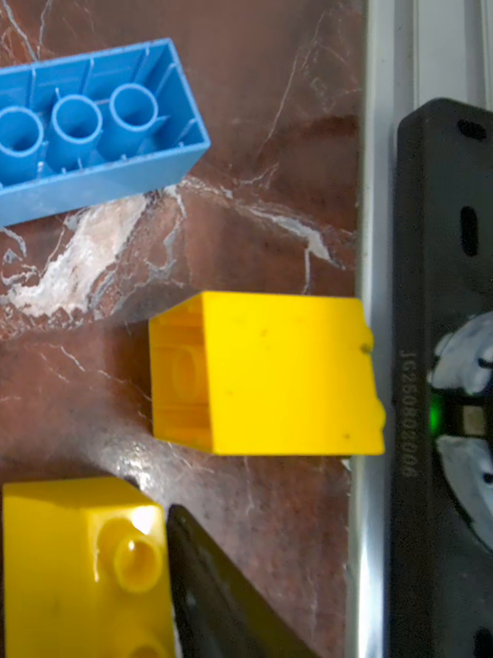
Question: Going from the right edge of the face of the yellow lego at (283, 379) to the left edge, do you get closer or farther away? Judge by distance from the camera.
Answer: closer

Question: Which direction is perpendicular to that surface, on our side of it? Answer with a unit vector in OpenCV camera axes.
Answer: [0.56, -0.17, -0.81]

